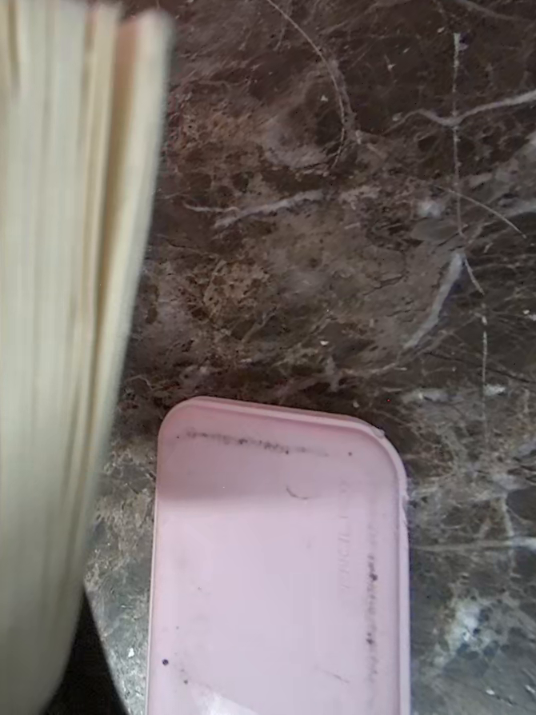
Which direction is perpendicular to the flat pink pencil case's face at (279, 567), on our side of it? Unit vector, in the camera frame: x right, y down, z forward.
x=-0.06, y=-0.02, z=-1.00
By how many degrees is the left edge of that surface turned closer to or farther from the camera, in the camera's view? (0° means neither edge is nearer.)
farther by 5°
